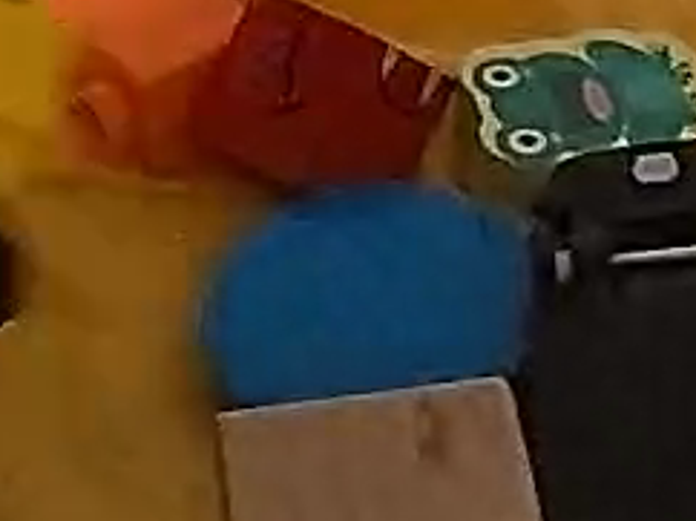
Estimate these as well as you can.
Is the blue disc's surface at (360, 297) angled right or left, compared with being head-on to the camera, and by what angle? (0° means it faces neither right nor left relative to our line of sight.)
left by 6°
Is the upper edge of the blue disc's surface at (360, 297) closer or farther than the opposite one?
farther
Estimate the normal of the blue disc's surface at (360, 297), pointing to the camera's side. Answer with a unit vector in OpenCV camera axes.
[-0.07, -0.72, -0.69]
